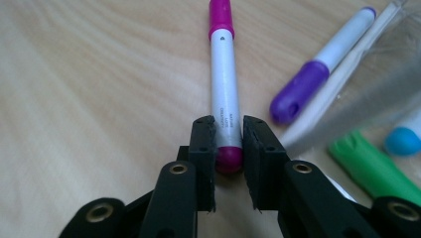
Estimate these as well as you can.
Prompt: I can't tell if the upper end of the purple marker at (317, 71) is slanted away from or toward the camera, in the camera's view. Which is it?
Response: Away

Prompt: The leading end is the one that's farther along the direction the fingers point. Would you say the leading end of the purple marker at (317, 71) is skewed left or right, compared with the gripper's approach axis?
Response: Right

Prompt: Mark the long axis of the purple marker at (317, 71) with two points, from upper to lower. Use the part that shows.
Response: (373, 9) and (273, 119)

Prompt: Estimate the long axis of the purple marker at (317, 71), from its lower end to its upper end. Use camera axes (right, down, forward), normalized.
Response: x=0.68, y=-0.61, z=0.40

